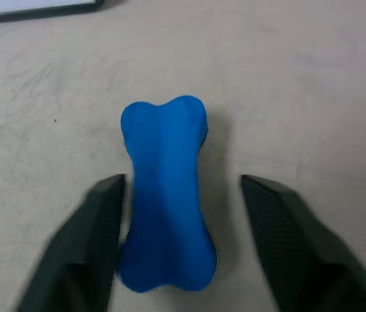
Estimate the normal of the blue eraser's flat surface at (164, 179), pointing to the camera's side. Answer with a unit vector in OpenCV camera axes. x=-0.10, y=-0.37, z=-0.92
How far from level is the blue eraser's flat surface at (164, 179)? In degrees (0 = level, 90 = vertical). 7 degrees.
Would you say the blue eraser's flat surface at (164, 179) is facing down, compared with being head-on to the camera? No.
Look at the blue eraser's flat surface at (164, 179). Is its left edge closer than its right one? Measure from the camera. No.
